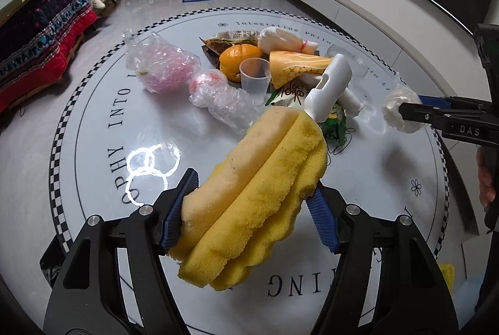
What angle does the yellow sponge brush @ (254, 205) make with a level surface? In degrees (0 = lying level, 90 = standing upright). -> 13 degrees
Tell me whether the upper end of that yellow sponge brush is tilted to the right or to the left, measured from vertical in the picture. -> right
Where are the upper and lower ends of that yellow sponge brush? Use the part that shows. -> (315, 119) and (186, 282)
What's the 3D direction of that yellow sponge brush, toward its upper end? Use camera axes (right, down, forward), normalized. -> x=0.61, y=-0.77, z=0.20
